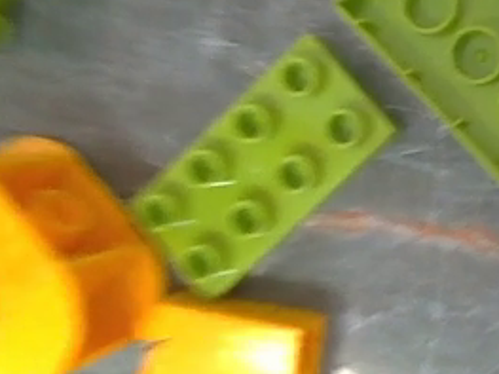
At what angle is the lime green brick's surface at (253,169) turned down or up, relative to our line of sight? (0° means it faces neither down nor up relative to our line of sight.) 2 degrees down
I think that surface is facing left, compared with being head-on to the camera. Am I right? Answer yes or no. Yes
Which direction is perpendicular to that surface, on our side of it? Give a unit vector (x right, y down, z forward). [-0.44, 0.05, -0.90]
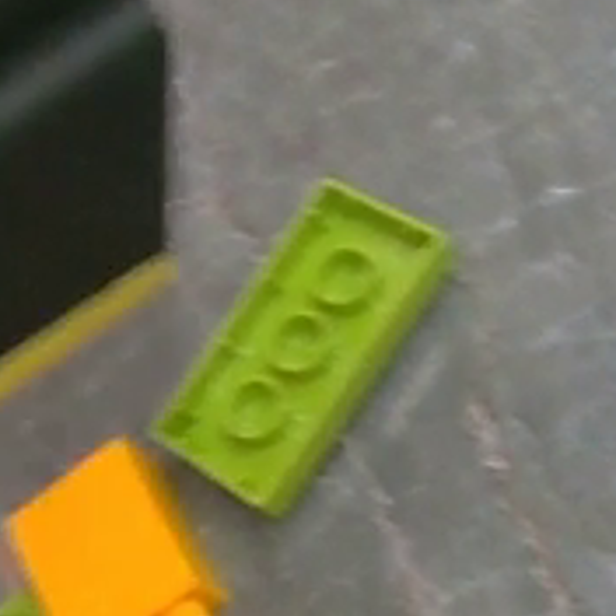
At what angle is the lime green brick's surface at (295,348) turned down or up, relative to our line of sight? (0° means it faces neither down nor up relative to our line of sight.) 24 degrees up
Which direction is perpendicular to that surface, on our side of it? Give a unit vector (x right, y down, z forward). [-0.38, -0.40, -0.84]
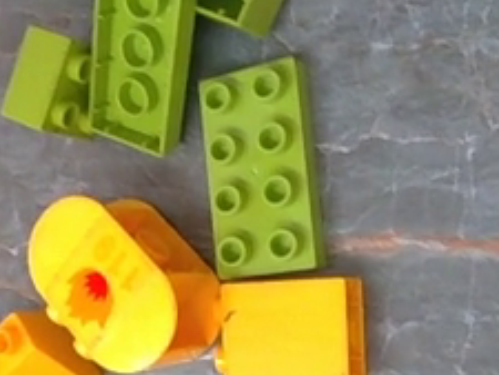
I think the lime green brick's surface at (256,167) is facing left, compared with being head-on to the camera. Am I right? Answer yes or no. Yes
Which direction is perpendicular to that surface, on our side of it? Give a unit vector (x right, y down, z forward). [-0.40, -0.10, -0.91]
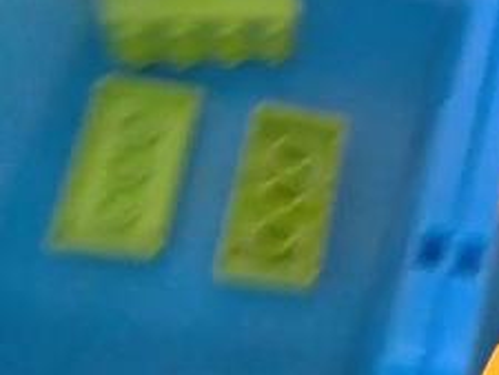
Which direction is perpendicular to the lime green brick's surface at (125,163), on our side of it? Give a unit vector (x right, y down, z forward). [0.00, -0.36, -0.93]
